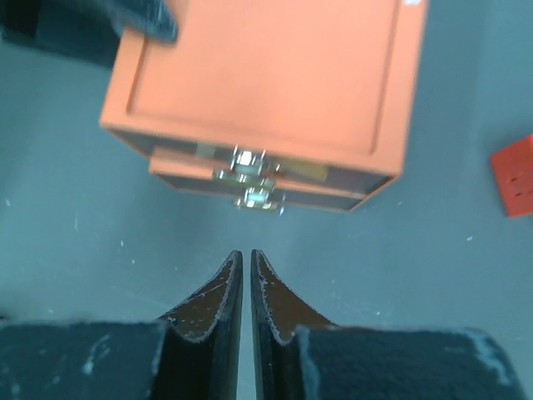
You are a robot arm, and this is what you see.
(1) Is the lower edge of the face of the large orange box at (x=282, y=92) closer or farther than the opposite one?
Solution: closer
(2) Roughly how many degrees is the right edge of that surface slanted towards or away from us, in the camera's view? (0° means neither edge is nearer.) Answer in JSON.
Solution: {"direction": "towards", "degrees": 1}
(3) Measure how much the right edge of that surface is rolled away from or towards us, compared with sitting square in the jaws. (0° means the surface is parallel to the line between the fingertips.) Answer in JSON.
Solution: {"direction": "towards", "degrees": 6}
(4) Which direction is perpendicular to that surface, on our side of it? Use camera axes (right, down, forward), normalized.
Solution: (-0.05, -0.19, -0.98)
